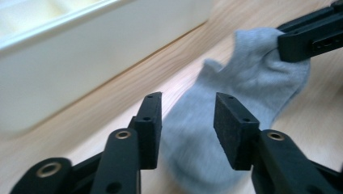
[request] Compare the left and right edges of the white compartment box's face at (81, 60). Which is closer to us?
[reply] the left edge
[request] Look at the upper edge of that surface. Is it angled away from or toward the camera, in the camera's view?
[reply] toward the camera
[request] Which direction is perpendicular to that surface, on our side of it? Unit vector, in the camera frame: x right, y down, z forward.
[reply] (0.70, 0.61, -0.39)
